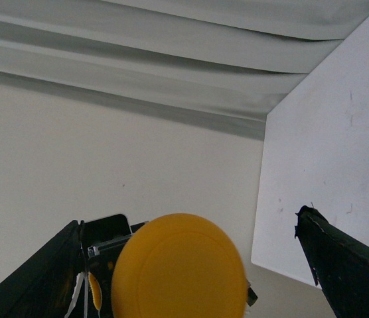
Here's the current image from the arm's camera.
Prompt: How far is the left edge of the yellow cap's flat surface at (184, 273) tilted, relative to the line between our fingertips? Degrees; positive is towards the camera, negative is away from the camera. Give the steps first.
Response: Normal (right, down, forward): (0.14, -0.21, -0.97)
Line between the fingertips: (0.99, 0.02, 0.11)
Result: 2

